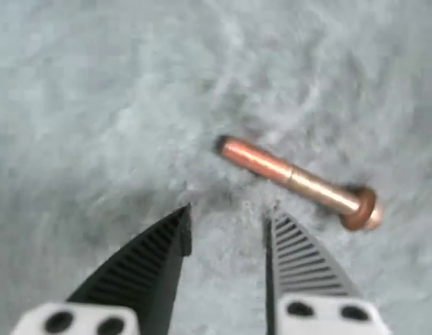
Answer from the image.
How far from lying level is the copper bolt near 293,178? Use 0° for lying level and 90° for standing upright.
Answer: 1°.
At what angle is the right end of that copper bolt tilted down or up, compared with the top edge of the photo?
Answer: 26° down.
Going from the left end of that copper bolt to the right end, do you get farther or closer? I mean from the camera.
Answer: Farther.
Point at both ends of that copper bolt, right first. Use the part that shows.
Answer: 381,220 and 217,141
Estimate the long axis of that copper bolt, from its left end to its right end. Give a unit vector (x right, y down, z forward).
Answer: [0.87, 0.40, 0.30]
